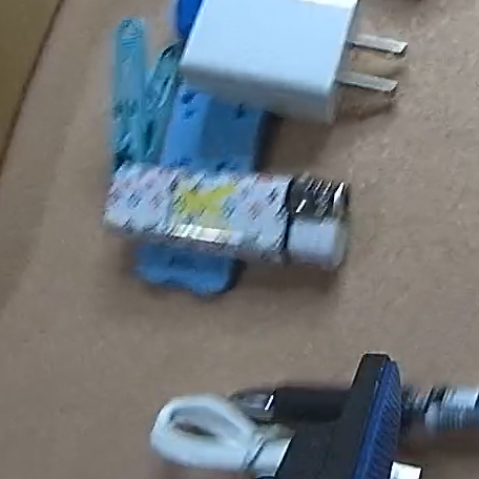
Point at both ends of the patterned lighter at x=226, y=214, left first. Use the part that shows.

x=105, y=197 and x=348, y=231

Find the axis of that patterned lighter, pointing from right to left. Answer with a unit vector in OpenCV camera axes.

(-0.86, -0.13, 0.50)

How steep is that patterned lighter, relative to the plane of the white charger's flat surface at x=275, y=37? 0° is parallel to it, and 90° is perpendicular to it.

15°.

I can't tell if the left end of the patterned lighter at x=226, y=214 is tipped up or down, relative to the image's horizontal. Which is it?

Up.

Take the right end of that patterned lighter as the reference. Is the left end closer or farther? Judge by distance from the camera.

Farther.

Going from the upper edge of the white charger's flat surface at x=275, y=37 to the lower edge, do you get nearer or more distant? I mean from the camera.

Nearer.

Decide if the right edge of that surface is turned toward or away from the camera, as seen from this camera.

Toward the camera.

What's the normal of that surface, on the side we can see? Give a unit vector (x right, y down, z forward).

(-0.25, -0.13, -0.96)

